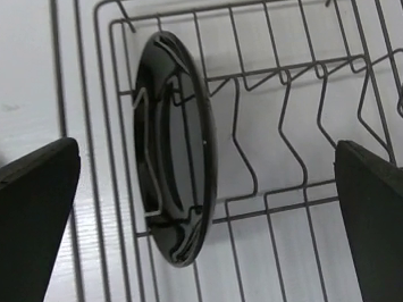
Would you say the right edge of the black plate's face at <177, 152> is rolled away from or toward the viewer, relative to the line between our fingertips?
Toward.
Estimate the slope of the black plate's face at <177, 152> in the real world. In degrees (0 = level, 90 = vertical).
67°.
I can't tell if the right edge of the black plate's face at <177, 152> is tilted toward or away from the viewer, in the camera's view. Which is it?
Toward.
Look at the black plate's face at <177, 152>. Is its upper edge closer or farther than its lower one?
Closer.
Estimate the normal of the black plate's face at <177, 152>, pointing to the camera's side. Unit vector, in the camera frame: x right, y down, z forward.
x=-0.91, y=0.11, z=-0.41
